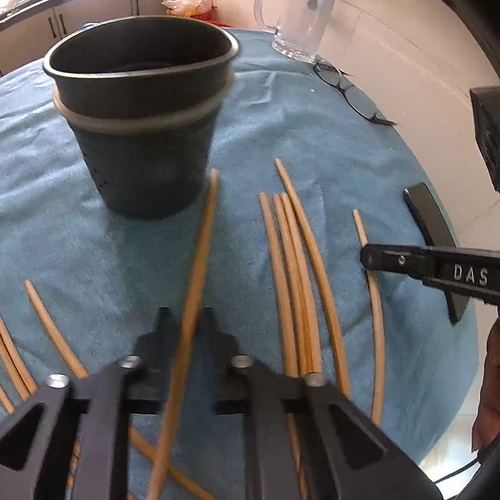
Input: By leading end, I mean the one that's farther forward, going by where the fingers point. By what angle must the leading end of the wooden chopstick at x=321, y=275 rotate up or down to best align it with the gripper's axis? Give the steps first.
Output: Ends: upper x=275, y=158; lower x=344, y=398
Axis, lower to upper (right, down, forward): x=-0.26, y=-0.92, z=0.29
Fingers: x=-0.26, y=-0.25, z=0.93
Result: turn it 55° down
